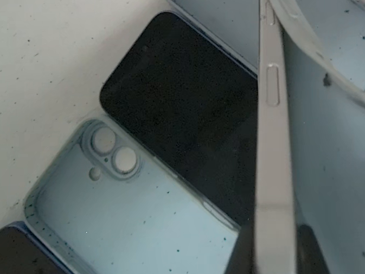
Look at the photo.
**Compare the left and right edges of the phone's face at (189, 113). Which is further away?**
Left.

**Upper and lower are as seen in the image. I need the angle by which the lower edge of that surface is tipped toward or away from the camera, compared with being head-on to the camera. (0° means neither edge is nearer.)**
Away by 3°.

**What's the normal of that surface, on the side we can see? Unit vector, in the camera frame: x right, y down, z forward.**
x=-0.24, y=0.11, z=-0.96

